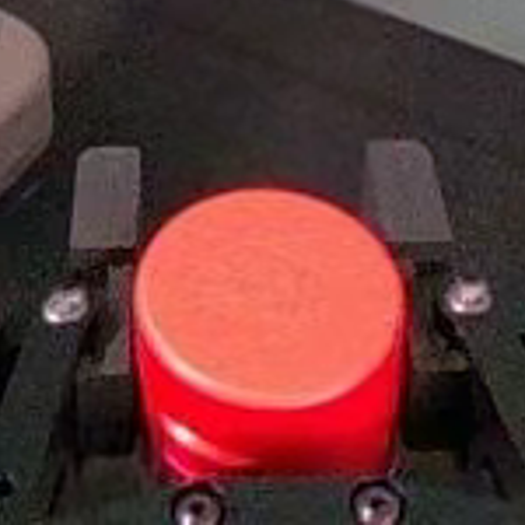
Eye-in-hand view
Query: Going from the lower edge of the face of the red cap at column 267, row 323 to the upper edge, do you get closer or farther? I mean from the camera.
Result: farther
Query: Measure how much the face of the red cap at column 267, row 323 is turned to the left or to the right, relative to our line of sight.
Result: 0 degrees
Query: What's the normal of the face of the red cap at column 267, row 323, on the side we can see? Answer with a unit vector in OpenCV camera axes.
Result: x=-0.01, y=-0.69, z=-0.72
